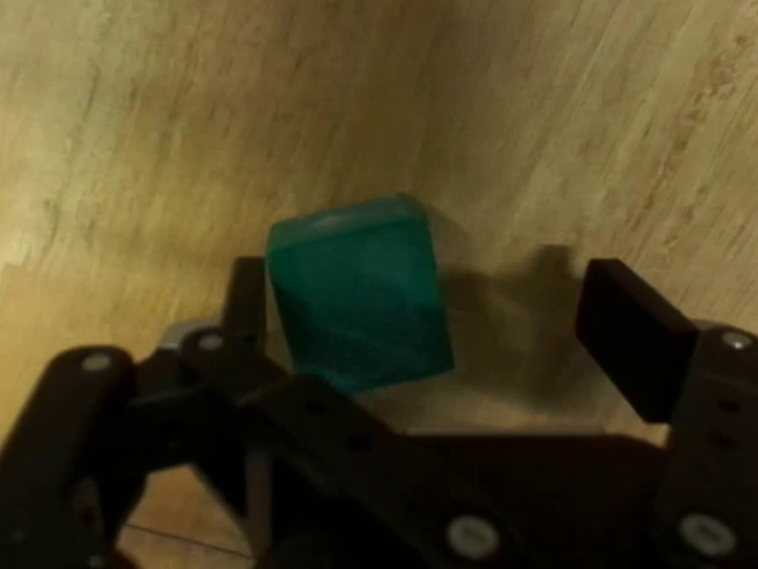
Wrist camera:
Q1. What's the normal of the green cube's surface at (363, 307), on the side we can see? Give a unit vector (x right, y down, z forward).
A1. x=0.07, y=0.22, z=-0.97

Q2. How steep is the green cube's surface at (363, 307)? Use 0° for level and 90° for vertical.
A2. 2°

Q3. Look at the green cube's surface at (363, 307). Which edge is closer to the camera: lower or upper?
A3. Upper

